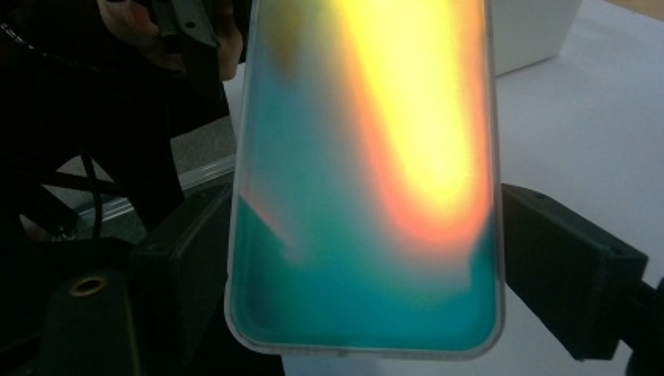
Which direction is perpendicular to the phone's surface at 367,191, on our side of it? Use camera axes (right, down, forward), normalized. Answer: x=-0.03, y=-0.17, z=-0.99
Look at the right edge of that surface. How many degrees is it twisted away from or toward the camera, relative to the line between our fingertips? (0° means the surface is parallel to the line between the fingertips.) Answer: Toward the camera by 2 degrees.
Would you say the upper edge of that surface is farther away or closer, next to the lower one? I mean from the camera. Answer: Farther away.
